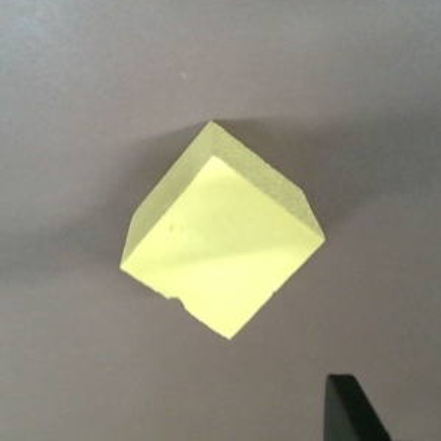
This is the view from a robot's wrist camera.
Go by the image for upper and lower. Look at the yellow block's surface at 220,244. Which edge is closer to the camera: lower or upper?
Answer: upper
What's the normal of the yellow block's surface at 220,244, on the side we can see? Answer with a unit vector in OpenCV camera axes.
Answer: x=0.02, y=0.39, z=-0.92
